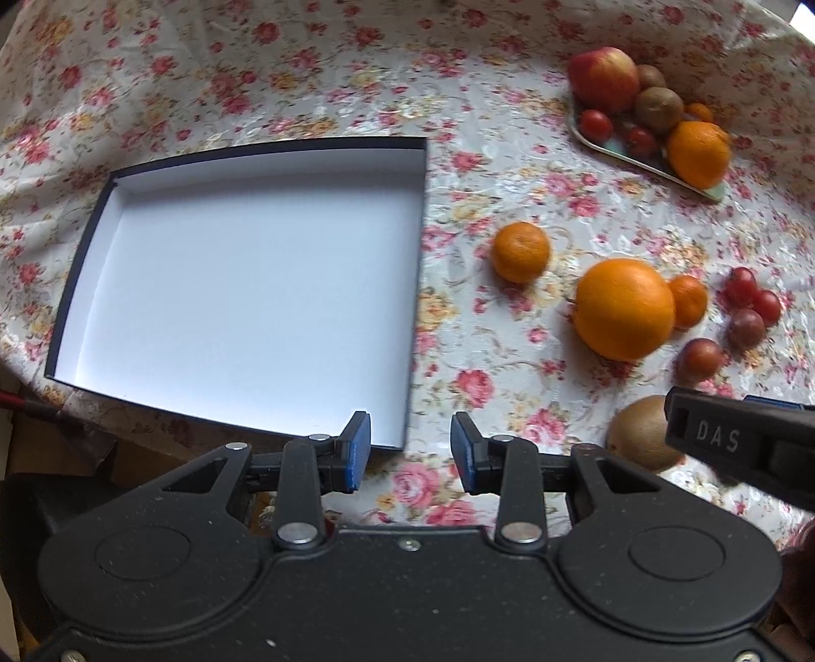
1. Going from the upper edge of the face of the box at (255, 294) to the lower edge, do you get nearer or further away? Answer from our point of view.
Nearer
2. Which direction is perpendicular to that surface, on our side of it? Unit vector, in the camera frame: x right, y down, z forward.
x=-0.06, y=-0.27, z=-0.96
